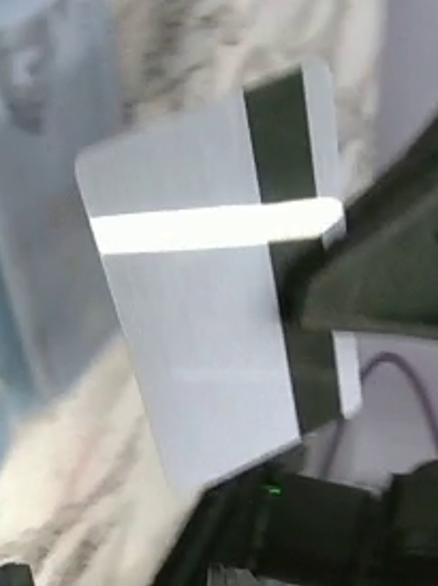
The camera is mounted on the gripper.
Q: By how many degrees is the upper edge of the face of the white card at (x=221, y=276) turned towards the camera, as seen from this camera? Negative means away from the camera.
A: 16
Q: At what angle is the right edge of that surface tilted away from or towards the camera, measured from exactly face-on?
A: away by 25°
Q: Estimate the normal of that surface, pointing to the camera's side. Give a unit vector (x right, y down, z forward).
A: [0.41, 0.27, -0.87]
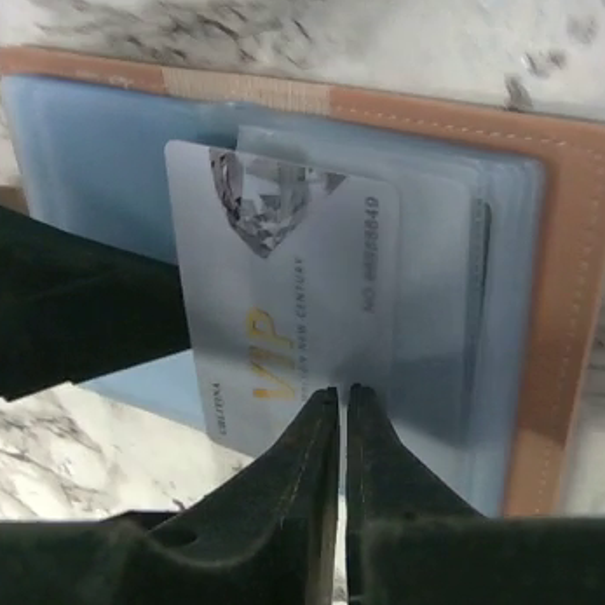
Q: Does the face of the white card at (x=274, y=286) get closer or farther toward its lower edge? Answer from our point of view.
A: farther
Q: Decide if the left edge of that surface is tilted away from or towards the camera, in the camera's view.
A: away
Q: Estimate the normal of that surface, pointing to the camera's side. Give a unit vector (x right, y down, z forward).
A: [-0.50, 0.46, -0.73]
